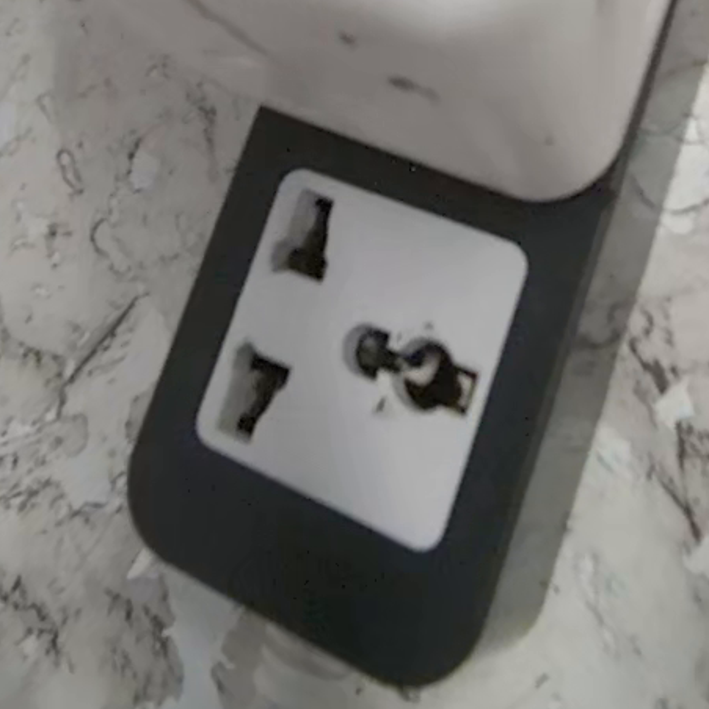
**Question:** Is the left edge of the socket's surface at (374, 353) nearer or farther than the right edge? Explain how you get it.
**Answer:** Normal (right, down, forward): [-0.35, -0.06, -0.93]
Result: farther

